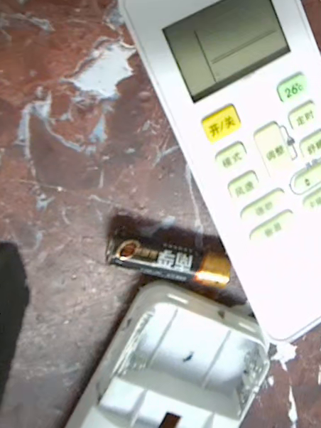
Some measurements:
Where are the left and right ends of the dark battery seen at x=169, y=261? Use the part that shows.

x=107, y=247 and x=231, y=274

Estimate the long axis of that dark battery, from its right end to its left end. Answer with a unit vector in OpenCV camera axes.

(-0.95, -0.24, -0.20)

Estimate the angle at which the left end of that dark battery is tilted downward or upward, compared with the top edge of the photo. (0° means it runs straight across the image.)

up by 12 degrees

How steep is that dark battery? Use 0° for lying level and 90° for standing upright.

1 degree

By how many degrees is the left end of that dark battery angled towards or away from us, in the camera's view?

towards by 14 degrees

